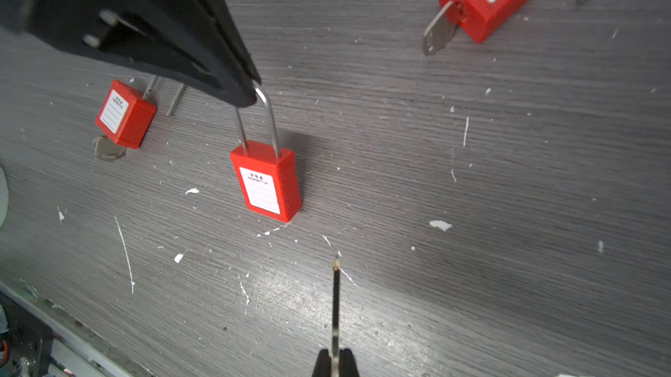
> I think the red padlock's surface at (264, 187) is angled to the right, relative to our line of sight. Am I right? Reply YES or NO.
NO
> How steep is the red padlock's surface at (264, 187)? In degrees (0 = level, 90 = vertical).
40 degrees
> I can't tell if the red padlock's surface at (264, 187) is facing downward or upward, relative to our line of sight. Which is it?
Down
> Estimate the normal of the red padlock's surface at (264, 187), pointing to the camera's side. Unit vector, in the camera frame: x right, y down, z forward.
(-0.39, 0.54, -0.75)
